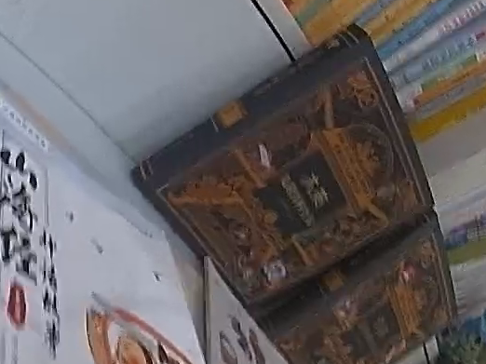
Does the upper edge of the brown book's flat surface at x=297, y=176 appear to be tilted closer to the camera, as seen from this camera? Yes.
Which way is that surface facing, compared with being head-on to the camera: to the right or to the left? Right.
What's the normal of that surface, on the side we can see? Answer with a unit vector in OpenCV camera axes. (0.26, 0.56, -0.79)
